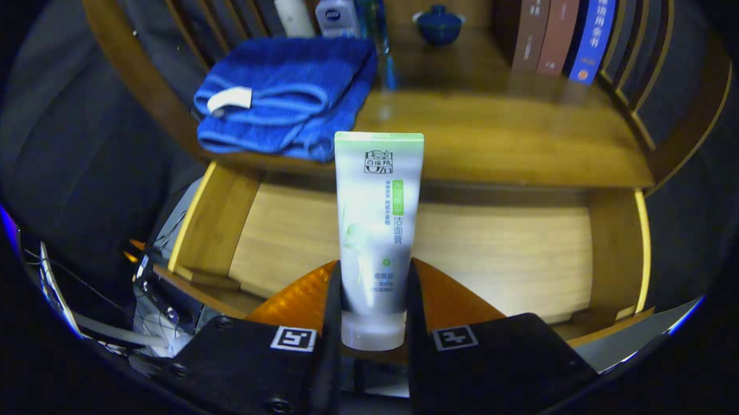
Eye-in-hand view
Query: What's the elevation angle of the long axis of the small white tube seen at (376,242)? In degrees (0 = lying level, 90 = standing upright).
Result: 24°
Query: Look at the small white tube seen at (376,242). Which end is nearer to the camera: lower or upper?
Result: upper
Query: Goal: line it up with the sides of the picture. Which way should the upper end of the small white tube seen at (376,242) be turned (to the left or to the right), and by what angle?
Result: turn it left by 4°
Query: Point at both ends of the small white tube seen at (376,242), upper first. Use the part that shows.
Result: (384,132) and (367,350)
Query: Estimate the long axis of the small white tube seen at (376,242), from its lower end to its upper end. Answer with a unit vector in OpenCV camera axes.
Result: (0.06, -0.99, -0.14)
